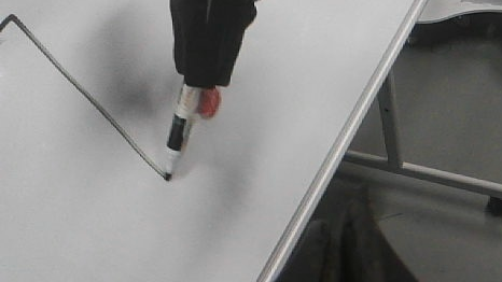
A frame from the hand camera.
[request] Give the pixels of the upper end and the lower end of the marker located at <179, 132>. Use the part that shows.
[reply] <192, 86> and <166, 180>
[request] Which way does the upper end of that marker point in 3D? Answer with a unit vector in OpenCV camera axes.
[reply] x=0.28, y=-0.86, z=-0.42
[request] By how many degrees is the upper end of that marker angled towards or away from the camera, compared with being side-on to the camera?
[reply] towards by 26 deg
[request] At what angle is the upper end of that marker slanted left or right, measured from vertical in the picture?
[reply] right by 16 deg
